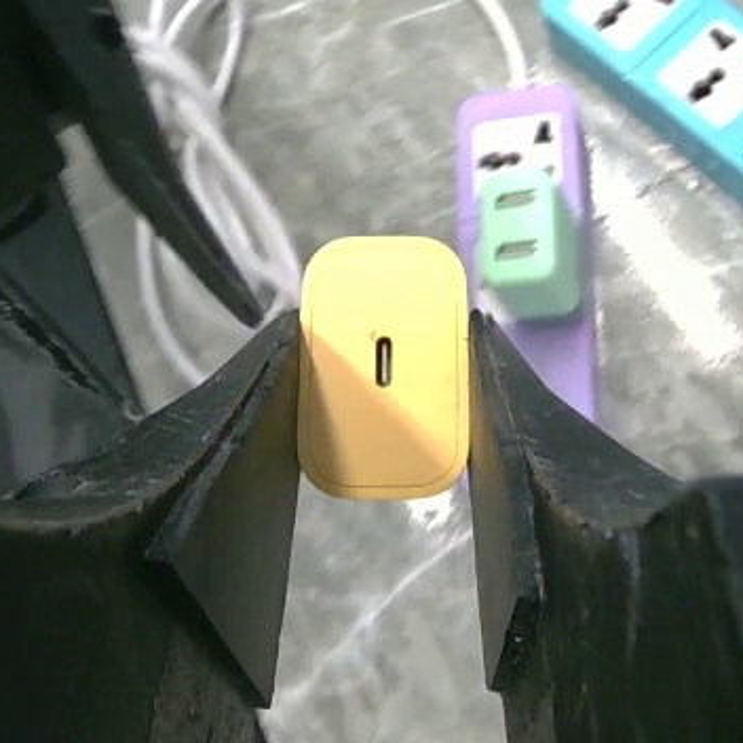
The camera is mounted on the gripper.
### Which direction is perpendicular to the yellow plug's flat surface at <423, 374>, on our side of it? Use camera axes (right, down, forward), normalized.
(-0.09, -0.14, -0.99)

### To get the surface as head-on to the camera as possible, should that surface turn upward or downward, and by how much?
turn it 8 degrees downward

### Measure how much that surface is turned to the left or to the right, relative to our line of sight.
2 degrees to the left

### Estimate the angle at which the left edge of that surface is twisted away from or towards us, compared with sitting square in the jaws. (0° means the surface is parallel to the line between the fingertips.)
1 degree away from us

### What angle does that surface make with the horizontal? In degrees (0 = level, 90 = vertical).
15 degrees

